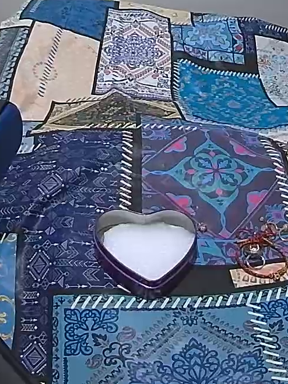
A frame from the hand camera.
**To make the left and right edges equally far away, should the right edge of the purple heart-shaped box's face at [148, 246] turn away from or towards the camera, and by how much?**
Turn it away from the camera by 1°.

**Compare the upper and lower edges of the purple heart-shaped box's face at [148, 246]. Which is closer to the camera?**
Lower.

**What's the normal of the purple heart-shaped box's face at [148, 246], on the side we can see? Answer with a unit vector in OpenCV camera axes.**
[-0.02, -0.73, -0.68]

